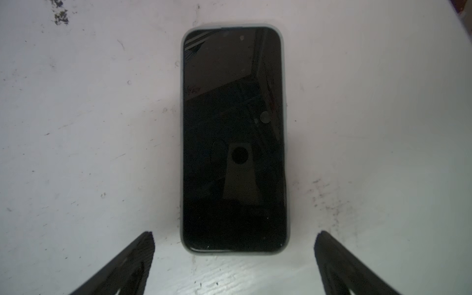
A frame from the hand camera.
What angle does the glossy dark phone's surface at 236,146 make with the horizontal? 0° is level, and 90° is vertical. 1 deg
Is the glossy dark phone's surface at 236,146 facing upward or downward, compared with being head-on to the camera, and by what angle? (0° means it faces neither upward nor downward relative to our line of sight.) up by 3 deg
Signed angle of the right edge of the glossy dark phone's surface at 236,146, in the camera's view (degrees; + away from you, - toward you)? -2
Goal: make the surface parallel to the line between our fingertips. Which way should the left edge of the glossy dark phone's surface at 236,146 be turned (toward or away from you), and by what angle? turn it toward me by 3 deg
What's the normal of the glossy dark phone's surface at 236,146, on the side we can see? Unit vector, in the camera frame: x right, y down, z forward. x=-0.03, y=-0.05, z=-1.00
